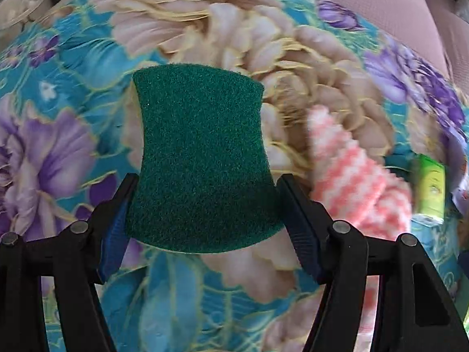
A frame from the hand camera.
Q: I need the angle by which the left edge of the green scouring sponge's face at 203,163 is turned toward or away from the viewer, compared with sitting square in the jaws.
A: 6° toward
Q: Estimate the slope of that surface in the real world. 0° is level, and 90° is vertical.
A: 7°
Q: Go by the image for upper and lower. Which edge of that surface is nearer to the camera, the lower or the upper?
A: lower
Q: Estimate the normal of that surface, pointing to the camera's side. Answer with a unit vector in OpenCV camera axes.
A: (0.22, -0.32, -0.92)
